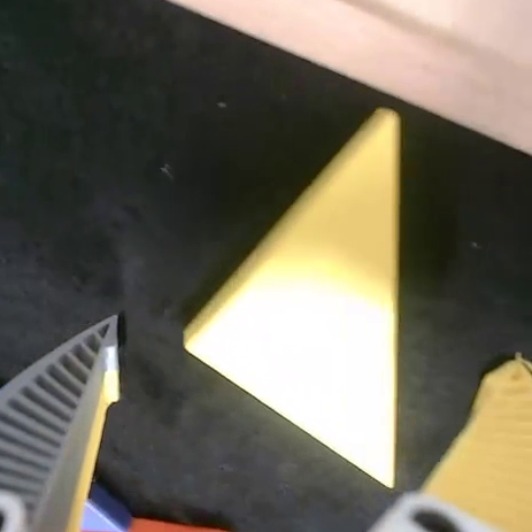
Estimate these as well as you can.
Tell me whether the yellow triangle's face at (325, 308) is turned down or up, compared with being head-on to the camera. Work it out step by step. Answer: Normal (right, down, forward): [0.16, 0.43, -0.89]
Result: down
